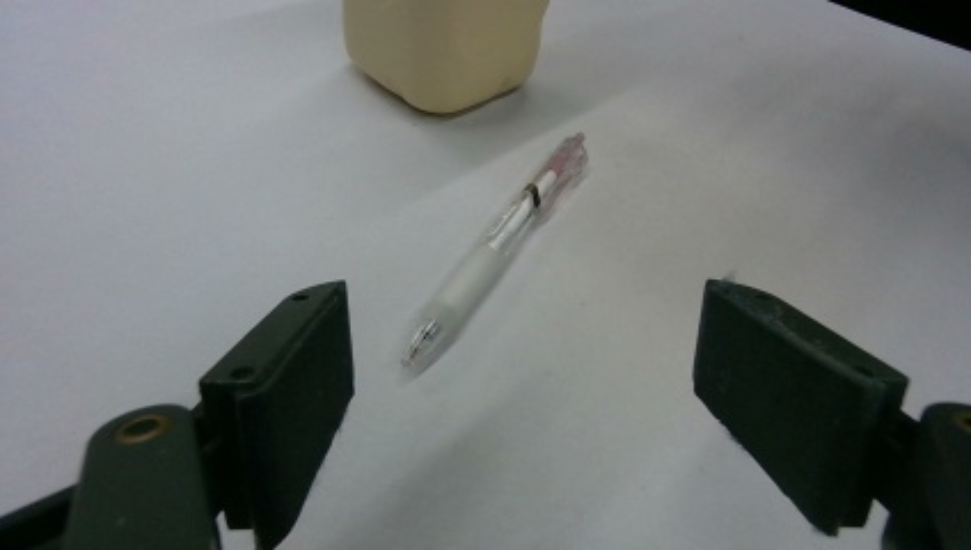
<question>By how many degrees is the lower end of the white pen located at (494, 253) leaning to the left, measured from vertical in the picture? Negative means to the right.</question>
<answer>38</answer>
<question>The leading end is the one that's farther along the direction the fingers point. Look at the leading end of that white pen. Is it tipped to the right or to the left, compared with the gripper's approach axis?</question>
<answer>to the right</answer>
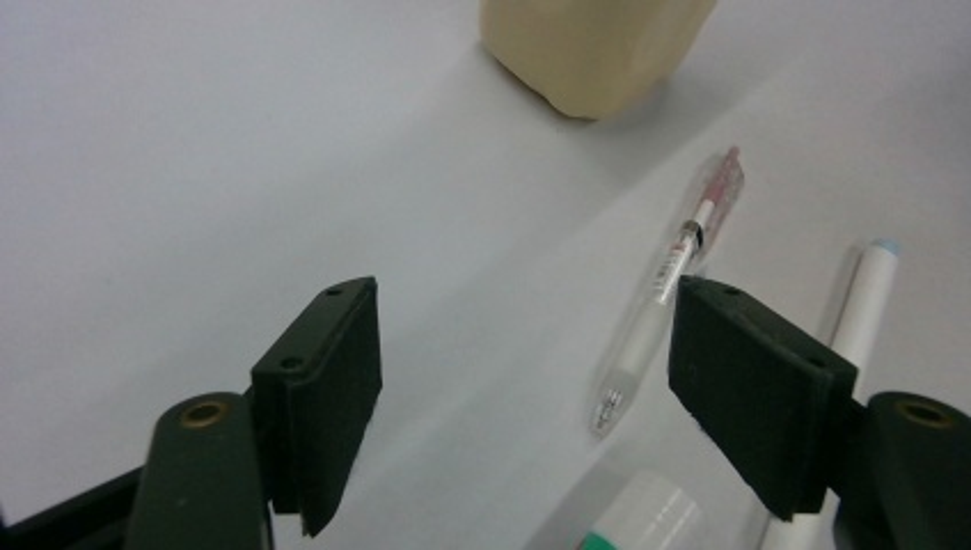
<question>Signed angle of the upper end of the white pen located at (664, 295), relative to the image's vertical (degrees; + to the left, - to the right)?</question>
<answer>-29</answer>
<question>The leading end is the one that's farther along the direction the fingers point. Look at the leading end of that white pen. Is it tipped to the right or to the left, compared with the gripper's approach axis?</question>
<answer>to the right</answer>
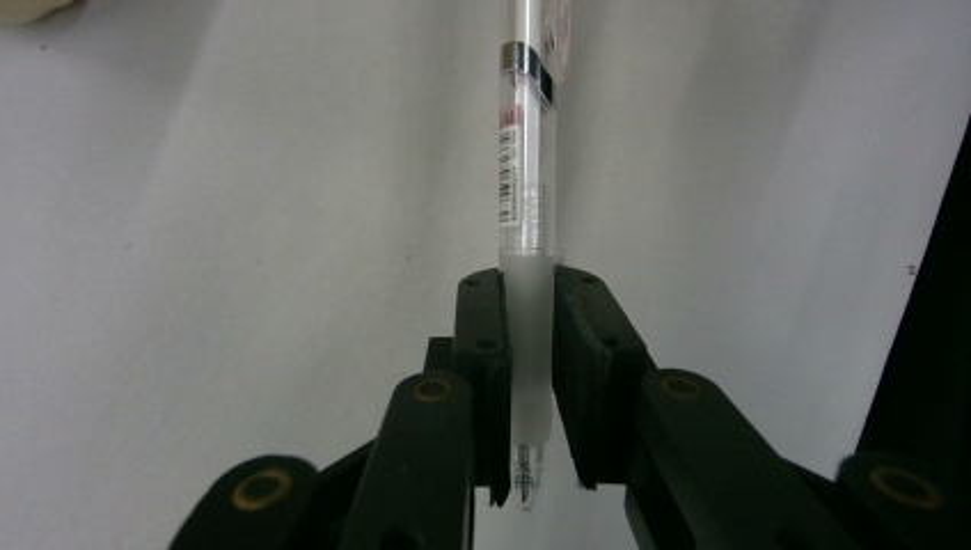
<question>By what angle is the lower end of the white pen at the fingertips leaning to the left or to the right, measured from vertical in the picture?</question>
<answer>to the right by 1°</answer>
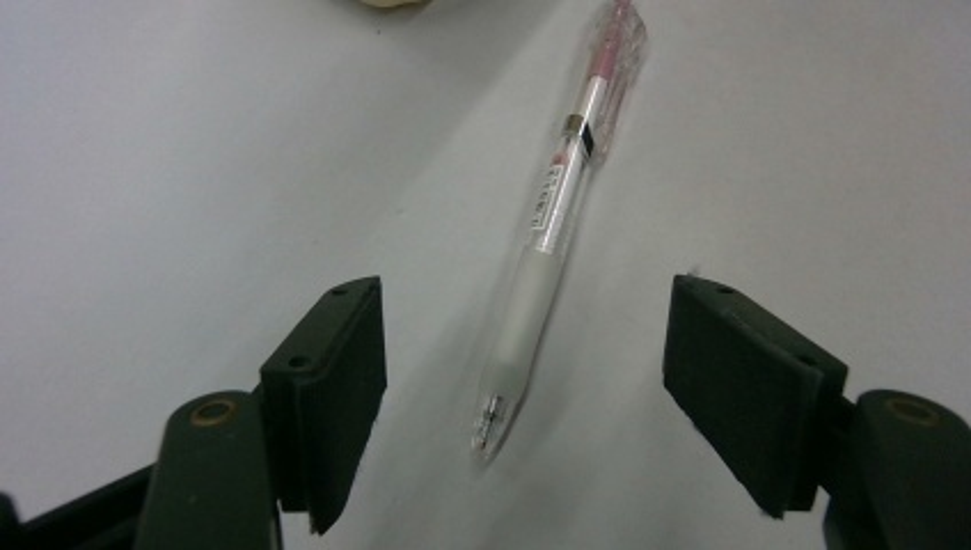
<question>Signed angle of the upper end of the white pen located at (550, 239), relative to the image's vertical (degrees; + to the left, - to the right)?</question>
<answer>-19</answer>
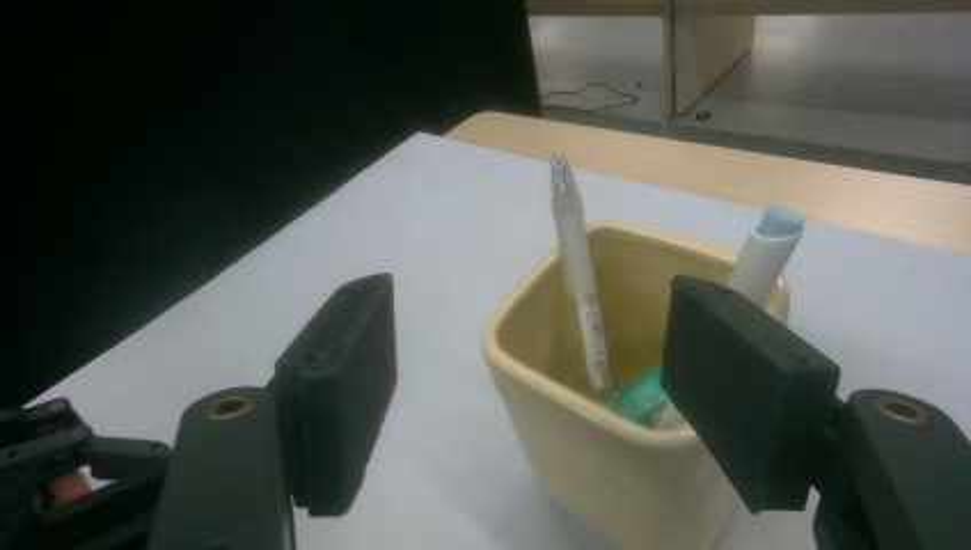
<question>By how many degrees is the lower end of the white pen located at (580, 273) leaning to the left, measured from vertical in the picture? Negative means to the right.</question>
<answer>-11</answer>
